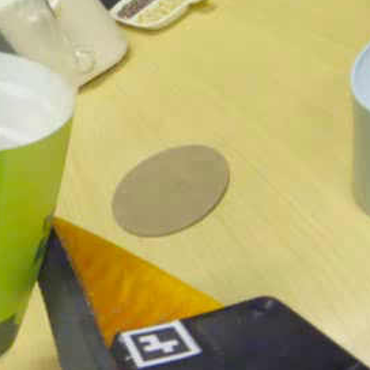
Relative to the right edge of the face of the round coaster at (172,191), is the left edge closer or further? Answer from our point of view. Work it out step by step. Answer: Normal (right, down, forward): x=-0.30, y=-0.64, z=-0.70
Result: Further.
